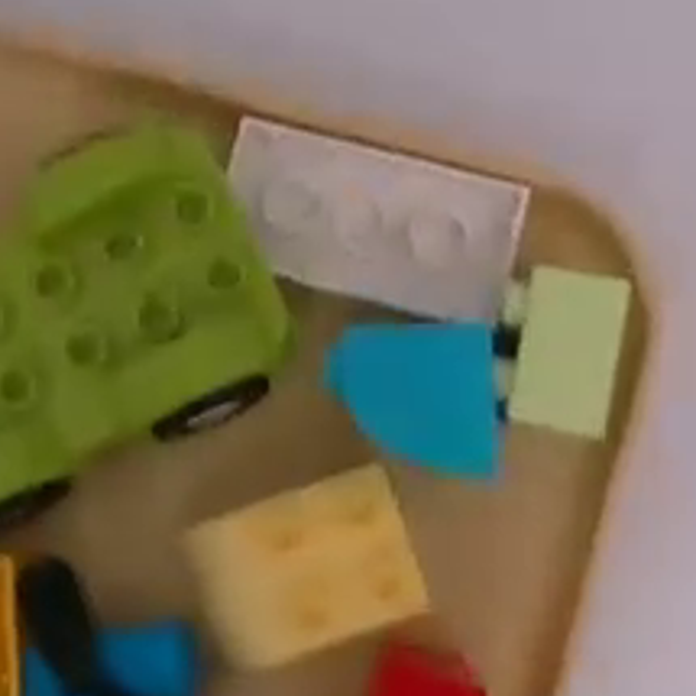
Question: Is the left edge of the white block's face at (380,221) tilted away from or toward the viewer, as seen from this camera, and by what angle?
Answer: away by 5°

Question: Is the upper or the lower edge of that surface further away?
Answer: upper

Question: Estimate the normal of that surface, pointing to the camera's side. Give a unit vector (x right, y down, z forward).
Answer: x=-0.10, y=-0.10, z=-0.99

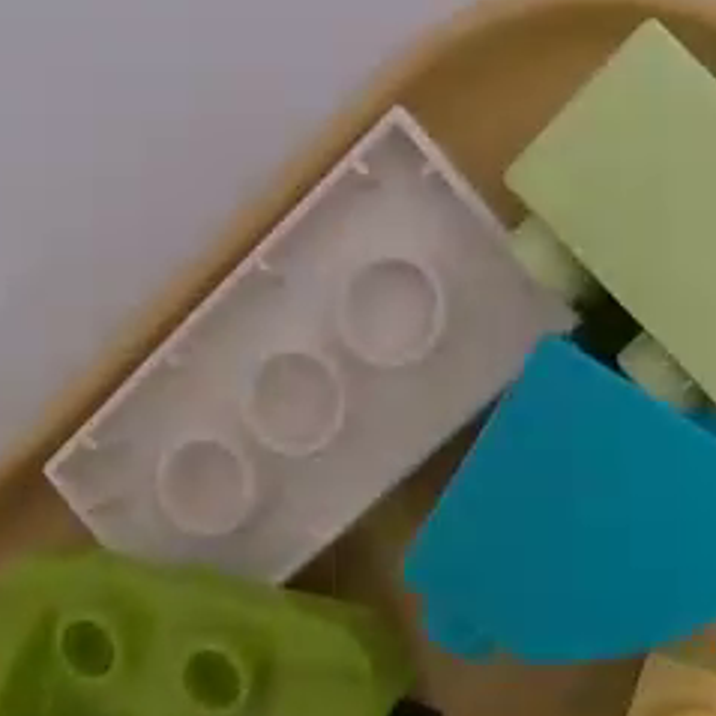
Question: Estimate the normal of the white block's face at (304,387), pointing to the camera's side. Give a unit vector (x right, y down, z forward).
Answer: x=-0.35, y=0.01, z=-0.94

